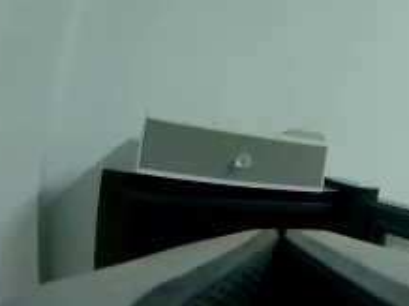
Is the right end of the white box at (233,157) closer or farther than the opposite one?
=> Farther.
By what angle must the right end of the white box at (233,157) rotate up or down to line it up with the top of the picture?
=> Turn it 7 degrees up.
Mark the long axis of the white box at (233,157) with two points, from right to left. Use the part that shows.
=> (325,167) and (139,143)
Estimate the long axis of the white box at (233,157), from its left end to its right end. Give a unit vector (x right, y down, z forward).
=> [0.98, 0.14, 0.11]
